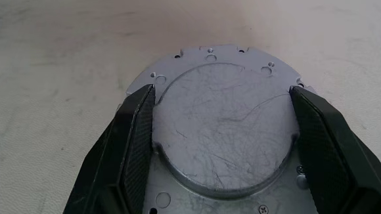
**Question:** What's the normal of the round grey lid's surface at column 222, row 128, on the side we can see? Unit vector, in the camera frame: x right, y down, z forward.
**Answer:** (0.00, -0.50, -0.86)

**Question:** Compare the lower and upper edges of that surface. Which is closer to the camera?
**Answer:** Lower

